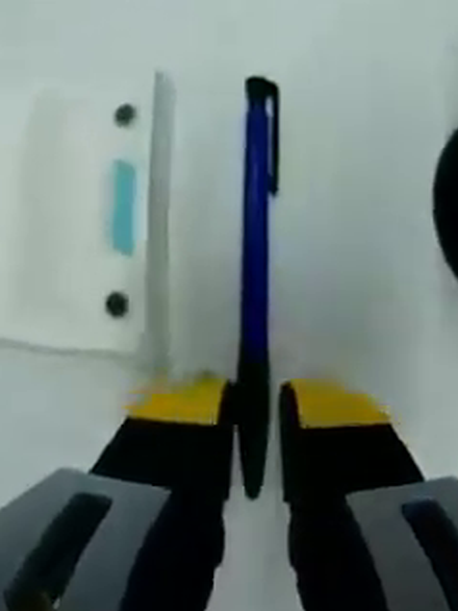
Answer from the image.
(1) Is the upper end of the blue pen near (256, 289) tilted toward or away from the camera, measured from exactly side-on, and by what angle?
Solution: 3 degrees away
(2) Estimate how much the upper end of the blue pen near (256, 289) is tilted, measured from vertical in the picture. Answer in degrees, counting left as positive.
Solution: -2
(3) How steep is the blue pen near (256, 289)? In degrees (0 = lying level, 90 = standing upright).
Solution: 2 degrees
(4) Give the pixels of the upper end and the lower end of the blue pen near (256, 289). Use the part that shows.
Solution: (264, 77) and (249, 498)
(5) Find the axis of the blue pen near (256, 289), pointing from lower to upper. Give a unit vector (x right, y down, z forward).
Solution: x=0.04, y=-1.00, z=-0.01
